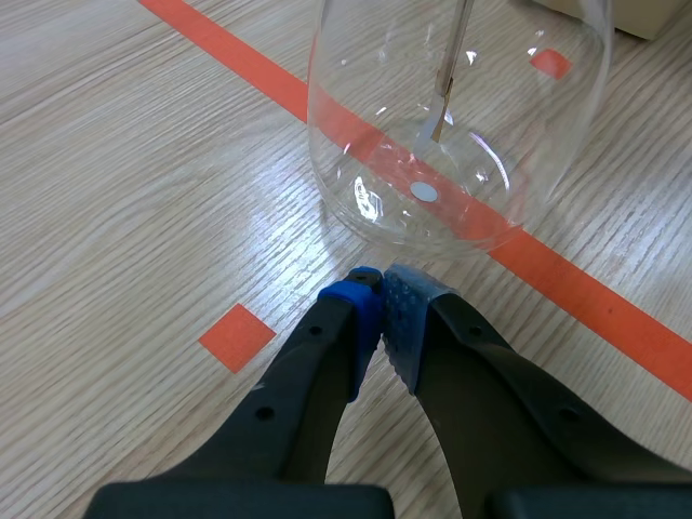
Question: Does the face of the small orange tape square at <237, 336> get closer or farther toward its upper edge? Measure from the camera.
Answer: Farther

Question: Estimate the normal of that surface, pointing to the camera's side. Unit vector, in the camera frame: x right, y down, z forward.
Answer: x=-0.02, y=-0.51, z=-0.86

